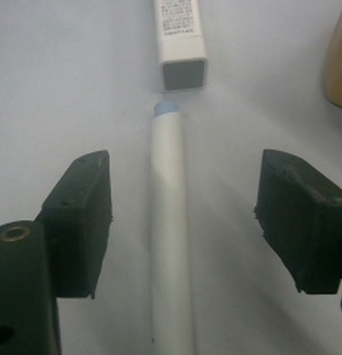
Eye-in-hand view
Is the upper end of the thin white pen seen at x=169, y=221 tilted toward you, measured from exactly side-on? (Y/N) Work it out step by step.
Ends: upper x=166, y=101; lower x=172, y=354
Axis, lower to upper (right, down, forward): x=-0.02, y=-0.91, z=0.42
Result: N
